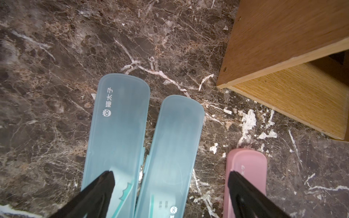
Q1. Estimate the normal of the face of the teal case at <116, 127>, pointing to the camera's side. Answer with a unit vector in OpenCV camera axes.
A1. (0.28, 0.00, -0.96)

